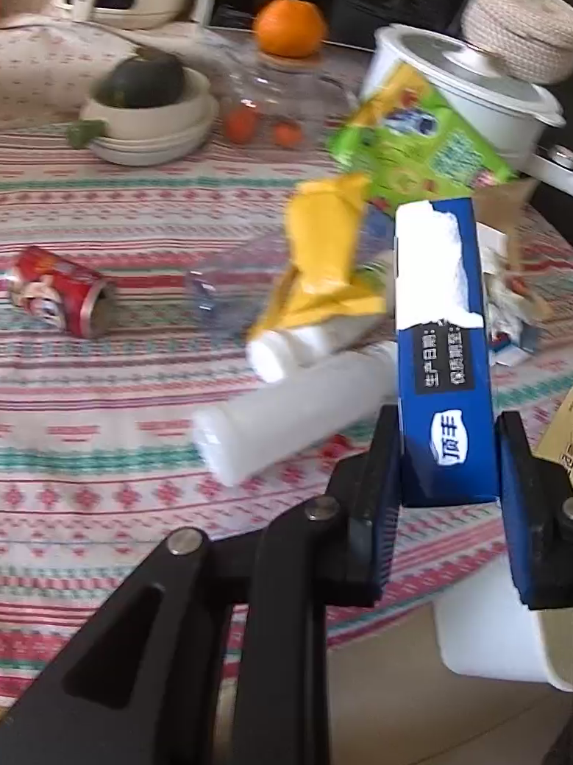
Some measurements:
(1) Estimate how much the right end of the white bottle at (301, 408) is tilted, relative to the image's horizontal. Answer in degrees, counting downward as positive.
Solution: -26
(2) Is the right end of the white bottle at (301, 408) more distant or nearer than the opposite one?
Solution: more distant
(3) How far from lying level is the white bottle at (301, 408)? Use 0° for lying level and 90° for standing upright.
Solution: 3°
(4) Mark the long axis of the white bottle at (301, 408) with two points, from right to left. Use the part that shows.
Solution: (402, 358) and (201, 457)
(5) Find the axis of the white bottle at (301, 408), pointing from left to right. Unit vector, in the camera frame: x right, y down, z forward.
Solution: [0.83, -0.37, 0.42]
